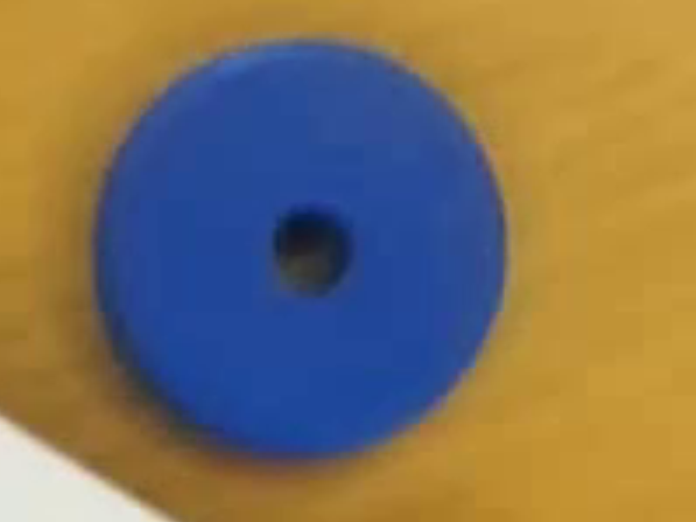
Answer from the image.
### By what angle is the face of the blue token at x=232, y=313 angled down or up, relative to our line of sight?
down by 2°

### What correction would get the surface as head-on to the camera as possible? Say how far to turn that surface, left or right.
turn it left by 5°

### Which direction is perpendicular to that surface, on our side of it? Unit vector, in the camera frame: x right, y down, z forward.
(0.12, 0.02, -0.99)

